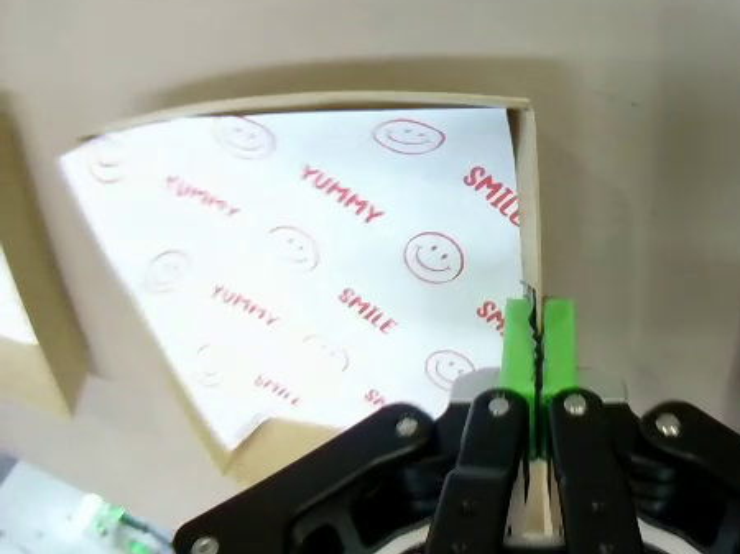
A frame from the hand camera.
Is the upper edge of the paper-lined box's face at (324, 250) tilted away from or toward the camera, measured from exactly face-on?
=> Toward the camera.
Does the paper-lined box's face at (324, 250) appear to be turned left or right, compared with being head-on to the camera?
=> Left.
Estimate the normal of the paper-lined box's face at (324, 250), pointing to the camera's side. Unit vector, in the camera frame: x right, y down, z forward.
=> [-0.33, 0.60, -0.73]
